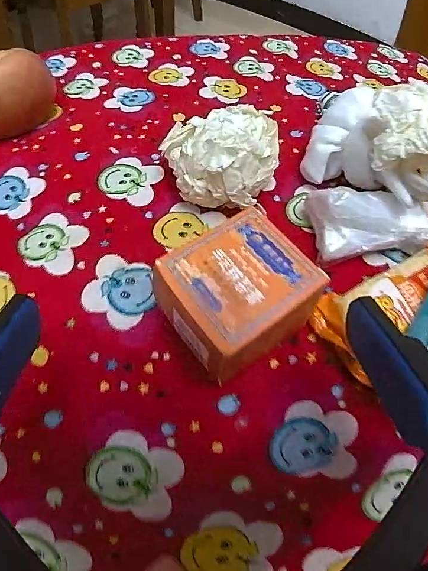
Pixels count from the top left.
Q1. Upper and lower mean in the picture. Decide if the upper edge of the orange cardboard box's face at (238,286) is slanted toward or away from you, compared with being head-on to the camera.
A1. away

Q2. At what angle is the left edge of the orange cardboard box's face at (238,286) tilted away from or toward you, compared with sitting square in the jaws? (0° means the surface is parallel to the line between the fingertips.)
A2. away by 2°

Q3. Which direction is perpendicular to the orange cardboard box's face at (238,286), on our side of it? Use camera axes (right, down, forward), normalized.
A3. x=0.01, y=-0.46, z=-0.89

